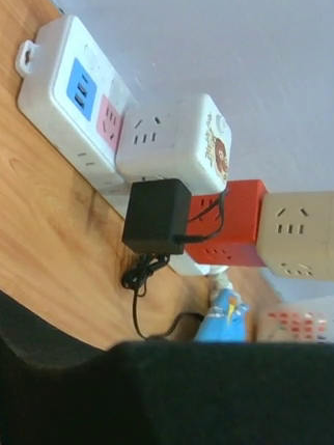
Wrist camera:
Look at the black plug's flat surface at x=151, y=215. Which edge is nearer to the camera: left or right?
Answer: Right
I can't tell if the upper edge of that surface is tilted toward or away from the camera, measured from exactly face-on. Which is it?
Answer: Away
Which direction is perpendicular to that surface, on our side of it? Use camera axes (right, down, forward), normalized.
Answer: [-0.33, -0.37, -0.87]
